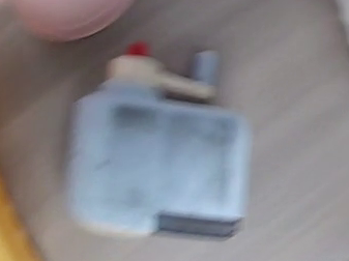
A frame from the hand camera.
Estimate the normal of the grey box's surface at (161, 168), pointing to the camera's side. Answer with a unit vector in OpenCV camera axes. [-0.02, -0.08, -1.00]
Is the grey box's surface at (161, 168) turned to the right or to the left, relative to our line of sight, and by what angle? 3 deg left
